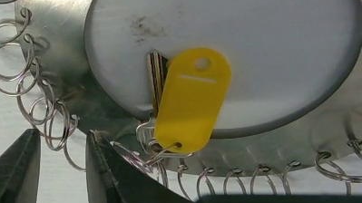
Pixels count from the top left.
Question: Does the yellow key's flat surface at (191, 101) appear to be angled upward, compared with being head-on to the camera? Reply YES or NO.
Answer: NO

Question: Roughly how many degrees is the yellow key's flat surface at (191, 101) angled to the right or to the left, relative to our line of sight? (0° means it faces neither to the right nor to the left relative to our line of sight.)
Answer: 2° right.

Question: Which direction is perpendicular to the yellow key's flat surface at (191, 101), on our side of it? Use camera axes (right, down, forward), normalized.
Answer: [0.00, 0.55, -0.83]

